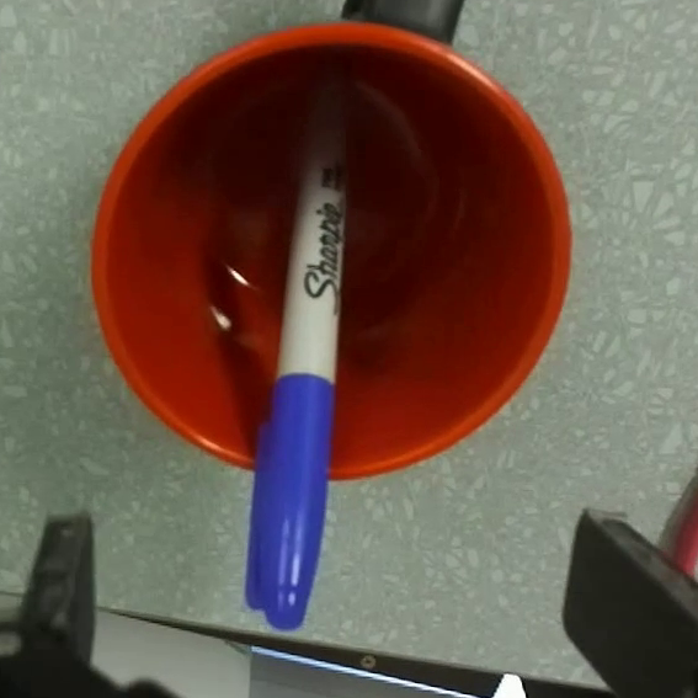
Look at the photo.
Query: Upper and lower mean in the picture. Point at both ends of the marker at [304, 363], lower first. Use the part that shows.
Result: [274, 627] and [336, 83]
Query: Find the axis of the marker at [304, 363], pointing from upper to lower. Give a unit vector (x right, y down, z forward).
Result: (-0.08, 0.91, -0.41)
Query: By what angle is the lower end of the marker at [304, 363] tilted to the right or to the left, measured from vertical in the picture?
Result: 7 degrees left.
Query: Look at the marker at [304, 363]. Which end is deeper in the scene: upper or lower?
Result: Upper.
